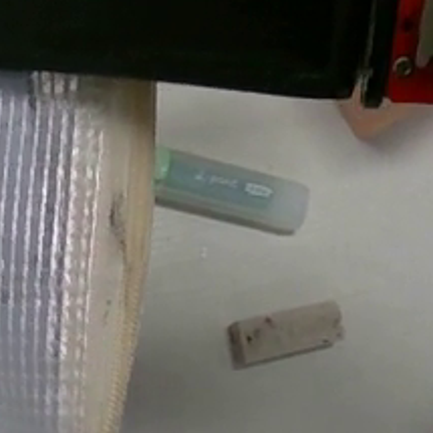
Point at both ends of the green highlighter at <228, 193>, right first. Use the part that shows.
<306, 215> and <151, 172>
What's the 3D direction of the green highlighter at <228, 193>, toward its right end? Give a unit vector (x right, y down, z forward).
[0.92, 0.25, 0.31]
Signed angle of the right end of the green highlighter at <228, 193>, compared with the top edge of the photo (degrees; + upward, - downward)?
-15
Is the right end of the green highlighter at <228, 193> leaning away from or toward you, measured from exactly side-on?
Away
